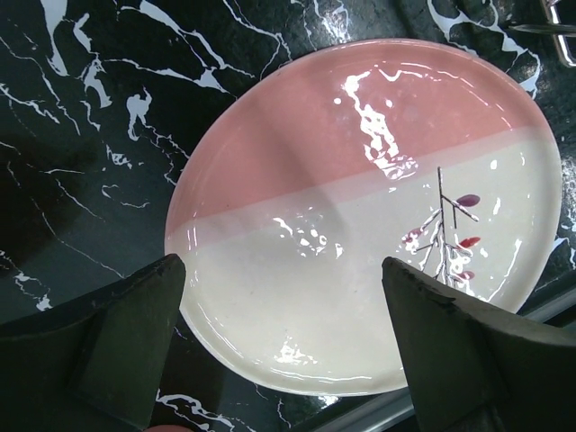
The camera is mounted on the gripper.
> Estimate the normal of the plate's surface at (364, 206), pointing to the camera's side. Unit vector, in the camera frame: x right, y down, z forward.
[0.10, 0.39, -0.91]
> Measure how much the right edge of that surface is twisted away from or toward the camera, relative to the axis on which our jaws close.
6° away
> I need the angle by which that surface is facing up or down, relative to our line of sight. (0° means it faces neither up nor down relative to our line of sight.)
23° down
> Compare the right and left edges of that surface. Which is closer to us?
left
